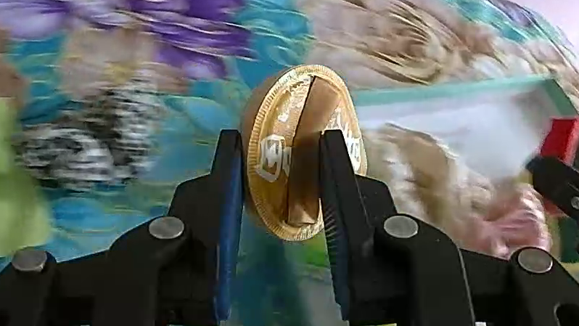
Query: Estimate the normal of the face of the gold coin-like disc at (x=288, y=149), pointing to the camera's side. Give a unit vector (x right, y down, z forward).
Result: (0.61, 0.11, -0.78)
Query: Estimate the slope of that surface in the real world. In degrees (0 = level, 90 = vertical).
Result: 40 deg
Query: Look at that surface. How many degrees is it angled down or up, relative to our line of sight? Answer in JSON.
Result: {"direction": "down", "degrees": 7}
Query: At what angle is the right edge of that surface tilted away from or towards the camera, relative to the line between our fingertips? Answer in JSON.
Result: {"direction": "away", "degrees": 35}
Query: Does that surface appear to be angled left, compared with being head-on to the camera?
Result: nope
